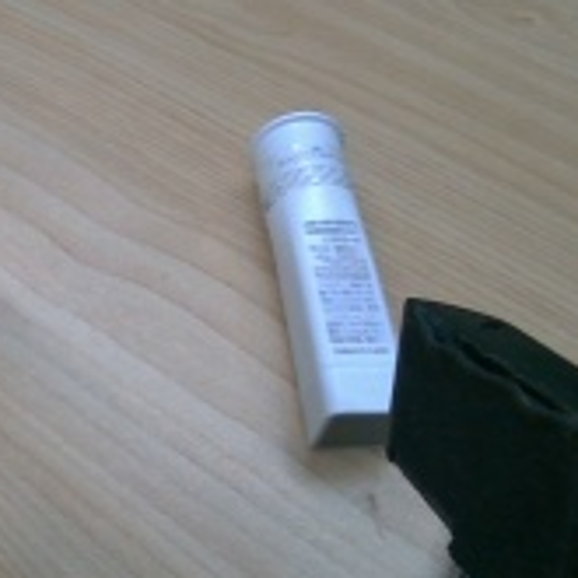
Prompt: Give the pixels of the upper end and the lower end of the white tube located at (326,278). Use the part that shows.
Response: (291,113) and (360,445)

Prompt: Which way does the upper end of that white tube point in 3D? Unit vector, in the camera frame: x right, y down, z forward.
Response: (-0.14, -0.83, 0.54)

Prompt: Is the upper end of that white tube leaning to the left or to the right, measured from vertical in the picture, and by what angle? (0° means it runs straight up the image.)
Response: 12 degrees left.

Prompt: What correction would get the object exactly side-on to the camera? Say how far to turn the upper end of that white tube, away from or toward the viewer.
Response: Turn it 34 degrees toward the viewer.

